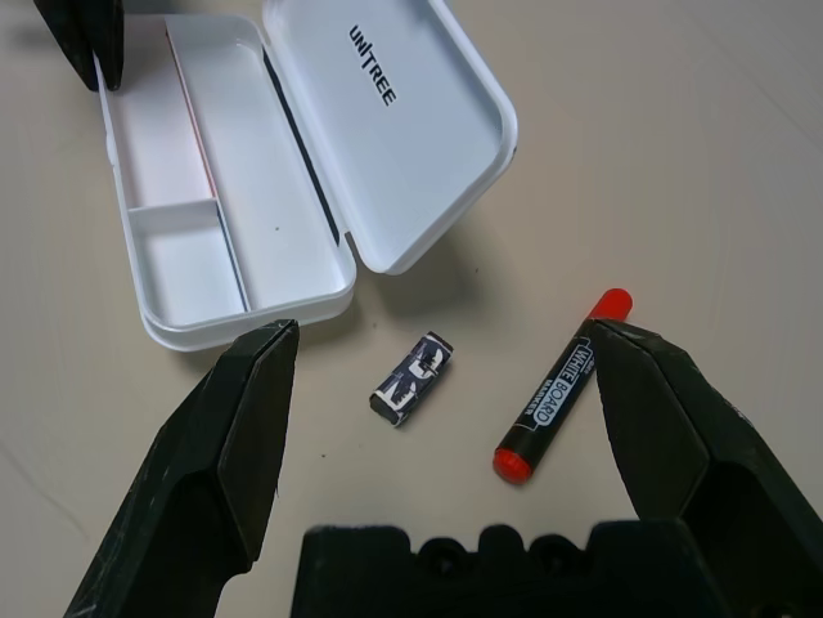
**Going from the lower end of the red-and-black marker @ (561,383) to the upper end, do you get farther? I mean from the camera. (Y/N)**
Y

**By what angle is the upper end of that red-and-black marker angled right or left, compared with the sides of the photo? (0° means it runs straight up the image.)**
right by 30 degrees

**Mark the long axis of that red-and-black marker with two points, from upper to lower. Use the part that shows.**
(616,286) and (506,480)

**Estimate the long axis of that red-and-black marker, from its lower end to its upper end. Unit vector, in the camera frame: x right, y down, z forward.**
(0.56, -0.63, 0.53)

